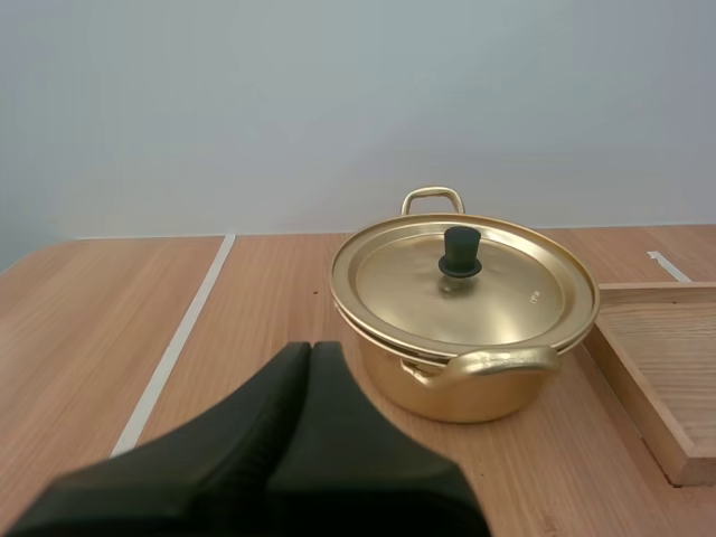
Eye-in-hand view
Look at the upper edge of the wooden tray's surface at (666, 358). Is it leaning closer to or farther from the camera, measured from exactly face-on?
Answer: Farther from the camera
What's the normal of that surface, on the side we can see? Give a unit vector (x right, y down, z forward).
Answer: (-0.04, -0.85, -0.53)
